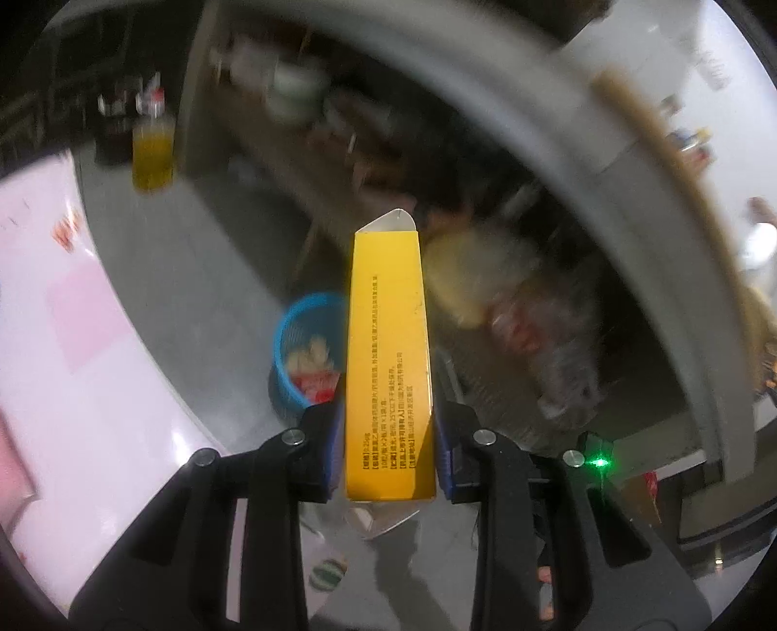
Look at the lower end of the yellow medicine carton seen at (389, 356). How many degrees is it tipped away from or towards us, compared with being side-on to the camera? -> towards us by 31°
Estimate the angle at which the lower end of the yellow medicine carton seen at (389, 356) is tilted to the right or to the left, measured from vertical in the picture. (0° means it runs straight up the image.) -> to the right by 1°
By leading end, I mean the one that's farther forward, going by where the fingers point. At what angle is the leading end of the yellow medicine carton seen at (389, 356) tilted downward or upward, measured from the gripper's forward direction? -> upward by 42°
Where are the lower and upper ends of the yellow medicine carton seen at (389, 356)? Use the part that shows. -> (391, 501) and (387, 209)
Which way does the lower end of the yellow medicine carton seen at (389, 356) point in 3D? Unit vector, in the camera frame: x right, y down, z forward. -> [0.01, 0.85, -0.53]
